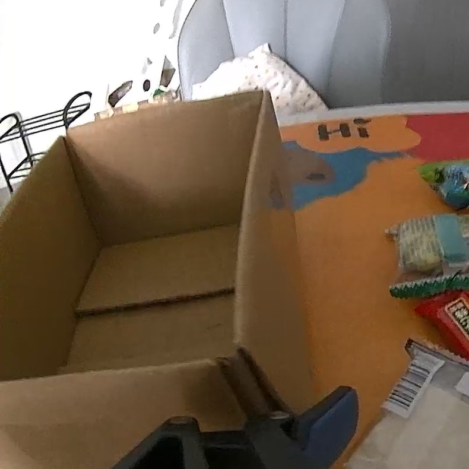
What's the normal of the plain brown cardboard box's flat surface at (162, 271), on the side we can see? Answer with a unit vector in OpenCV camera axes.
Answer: (-0.22, -0.80, -0.56)
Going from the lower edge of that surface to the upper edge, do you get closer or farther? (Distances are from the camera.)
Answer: Farther.
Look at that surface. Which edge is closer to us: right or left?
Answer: Right.
